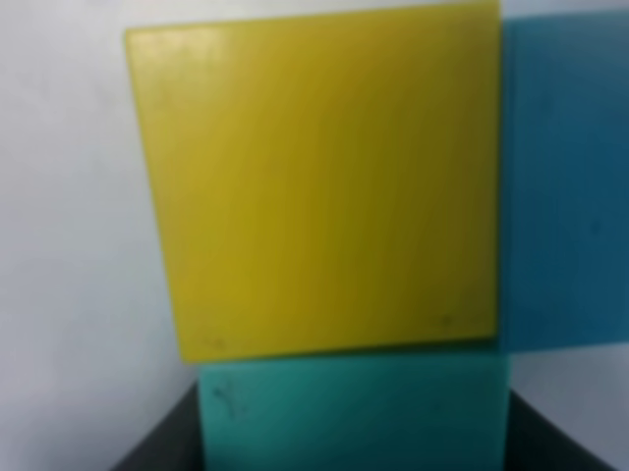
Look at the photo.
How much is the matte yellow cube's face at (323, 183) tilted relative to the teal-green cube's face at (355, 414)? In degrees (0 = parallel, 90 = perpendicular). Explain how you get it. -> Normal (right, down, forward): x=0.03, y=0.31, z=-0.95
Other normal: x=0.00, y=0.28, z=-0.96
Result: 2°
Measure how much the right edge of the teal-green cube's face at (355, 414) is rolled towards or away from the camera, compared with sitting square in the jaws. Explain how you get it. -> Normal (right, down, forward): x=0.00, y=0.28, z=-0.96
Line between the fingertips: x=1.00, y=0.01, z=0.03
Result: 1° towards the camera
